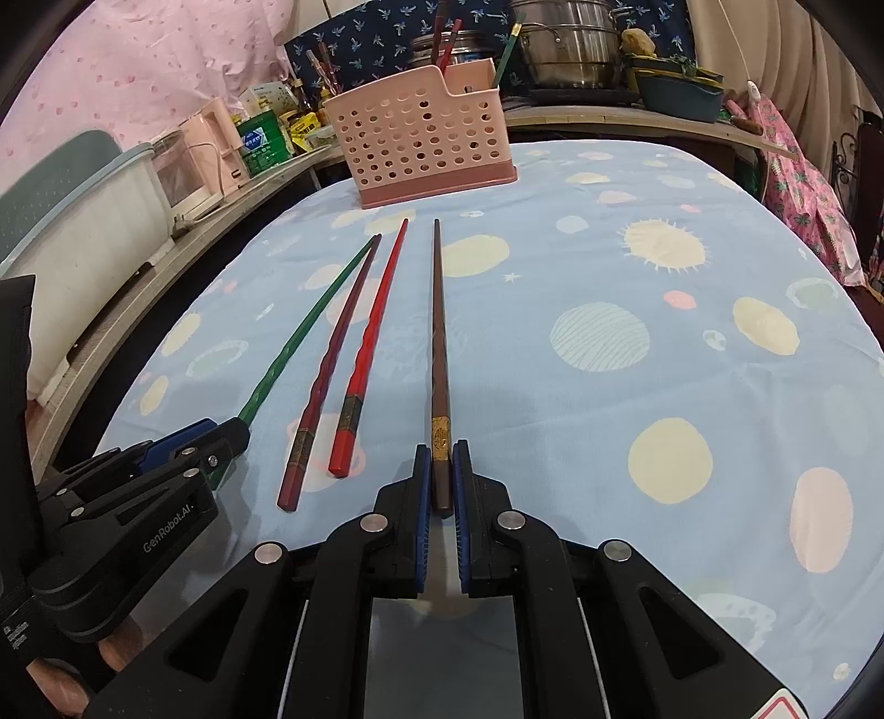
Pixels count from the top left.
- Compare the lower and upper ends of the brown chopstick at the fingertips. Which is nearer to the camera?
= lower
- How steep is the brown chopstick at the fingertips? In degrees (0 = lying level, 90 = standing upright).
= 1 deg
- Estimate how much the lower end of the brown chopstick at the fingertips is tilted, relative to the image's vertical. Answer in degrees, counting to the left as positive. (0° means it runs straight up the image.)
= -1
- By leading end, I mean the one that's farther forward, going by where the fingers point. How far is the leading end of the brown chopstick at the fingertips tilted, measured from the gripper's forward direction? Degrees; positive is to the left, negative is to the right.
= 2
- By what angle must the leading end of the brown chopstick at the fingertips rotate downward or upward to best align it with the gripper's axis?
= turn it down by 32 deg
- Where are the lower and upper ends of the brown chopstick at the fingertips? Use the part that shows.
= (442,517) and (436,219)
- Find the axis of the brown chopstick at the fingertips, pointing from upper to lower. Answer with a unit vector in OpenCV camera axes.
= x=0.02, y=0.71, z=-0.71
